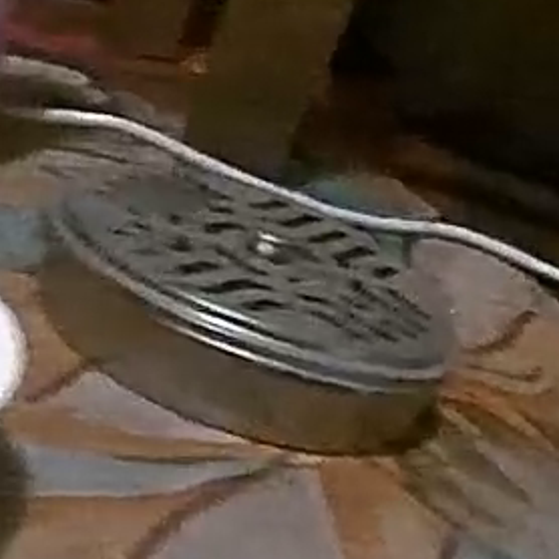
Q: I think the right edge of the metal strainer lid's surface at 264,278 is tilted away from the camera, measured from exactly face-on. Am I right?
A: yep
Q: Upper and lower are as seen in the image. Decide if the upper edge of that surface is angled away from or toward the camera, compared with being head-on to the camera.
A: away from the camera
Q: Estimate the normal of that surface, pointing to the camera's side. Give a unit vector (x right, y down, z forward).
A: (0.37, -0.85, -0.38)
